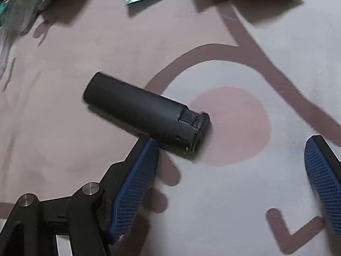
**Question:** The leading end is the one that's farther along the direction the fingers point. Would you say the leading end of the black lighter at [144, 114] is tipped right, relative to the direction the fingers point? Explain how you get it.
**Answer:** Ends: left [86, 84]; right [204, 140]
Axis, right to left (right, down, forward): (-0.84, -0.37, 0.39)
Fingers: (0.23, -0.45, 0.86)
Result: No.

